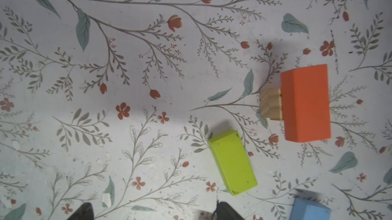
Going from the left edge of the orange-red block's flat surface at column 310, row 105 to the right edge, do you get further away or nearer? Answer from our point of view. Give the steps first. Normal (right, down, forward): [0.20, 0.01, -0.98]
Result: further away
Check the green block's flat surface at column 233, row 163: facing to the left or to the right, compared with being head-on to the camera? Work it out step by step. Normal (right, down, forward): [0.25, 0.01, -0.97]
Result: right
